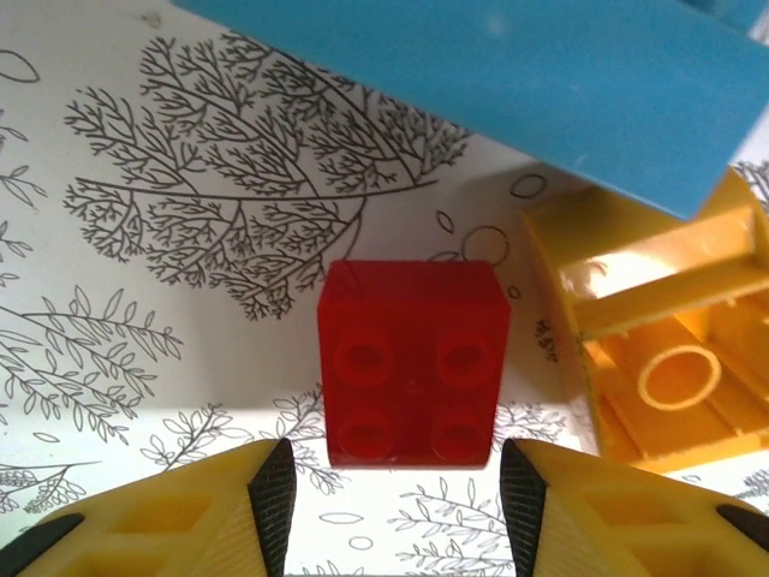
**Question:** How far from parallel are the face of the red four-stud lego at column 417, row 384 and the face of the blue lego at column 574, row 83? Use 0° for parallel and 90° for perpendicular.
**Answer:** 3 degrees

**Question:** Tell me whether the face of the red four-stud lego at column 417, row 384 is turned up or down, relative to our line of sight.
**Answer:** Down

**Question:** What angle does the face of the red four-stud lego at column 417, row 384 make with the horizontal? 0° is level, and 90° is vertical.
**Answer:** 1 degree

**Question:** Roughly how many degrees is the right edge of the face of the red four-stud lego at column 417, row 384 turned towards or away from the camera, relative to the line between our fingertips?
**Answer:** Away from the camera by 1 degree

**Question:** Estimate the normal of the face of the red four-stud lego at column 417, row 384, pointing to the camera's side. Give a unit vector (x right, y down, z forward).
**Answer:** x=0.00, y=0.41, z=-0.91

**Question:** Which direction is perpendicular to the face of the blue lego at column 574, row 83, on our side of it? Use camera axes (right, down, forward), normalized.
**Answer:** x=-0.03, y=0.45, z=-0.89

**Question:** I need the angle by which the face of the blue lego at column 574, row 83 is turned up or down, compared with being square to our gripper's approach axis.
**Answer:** Down by 1 degree

